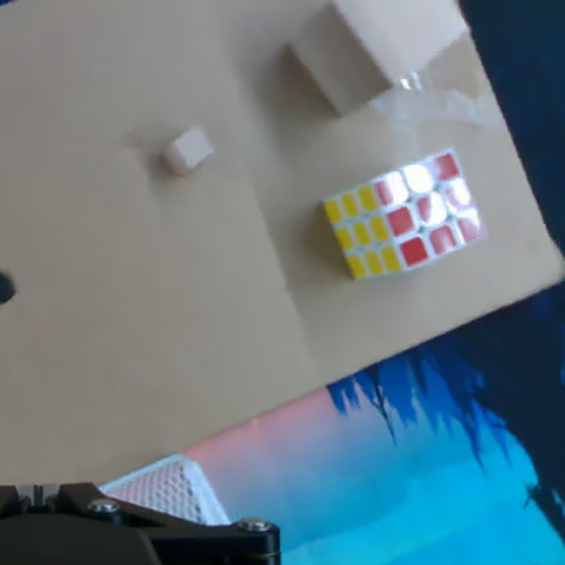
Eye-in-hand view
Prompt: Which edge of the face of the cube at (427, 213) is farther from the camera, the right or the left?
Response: the right edge

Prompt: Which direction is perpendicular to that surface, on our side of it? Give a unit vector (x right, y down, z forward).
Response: (0.41, -0.10, -0.91)

